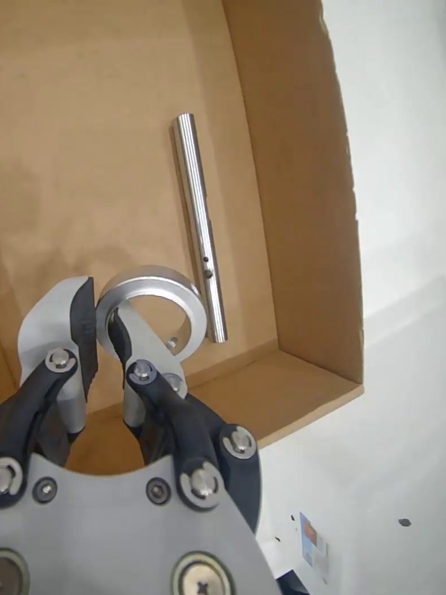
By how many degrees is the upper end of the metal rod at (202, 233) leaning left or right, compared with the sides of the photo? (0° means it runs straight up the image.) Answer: 10 deg left.
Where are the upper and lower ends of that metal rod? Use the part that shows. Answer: (180, 114) and (219, 342)
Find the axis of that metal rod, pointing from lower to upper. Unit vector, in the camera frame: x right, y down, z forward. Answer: [-0.13, -0.96, -0.26]
